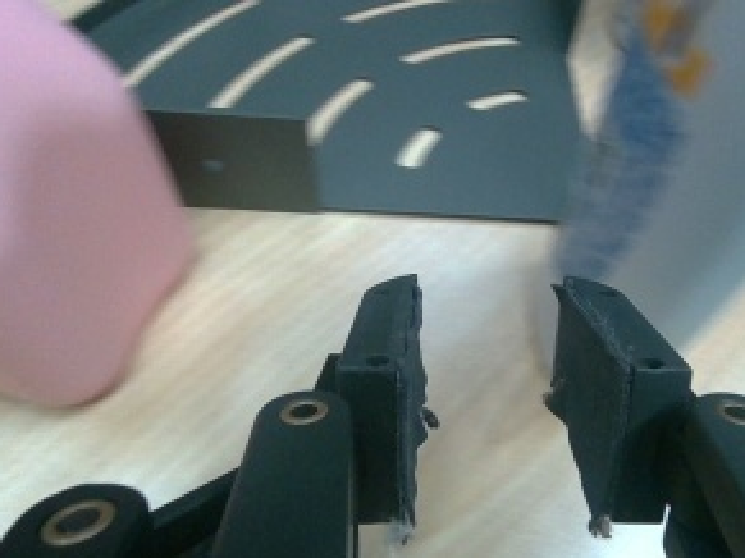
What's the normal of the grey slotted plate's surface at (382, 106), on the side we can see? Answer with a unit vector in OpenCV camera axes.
(-0.03, -0.58, -0.81)
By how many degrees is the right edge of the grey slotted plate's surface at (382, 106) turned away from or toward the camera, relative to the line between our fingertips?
4 degrees away
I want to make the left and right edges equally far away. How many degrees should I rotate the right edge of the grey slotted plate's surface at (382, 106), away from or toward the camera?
0 degrees
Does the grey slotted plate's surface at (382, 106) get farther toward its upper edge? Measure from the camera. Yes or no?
Yes
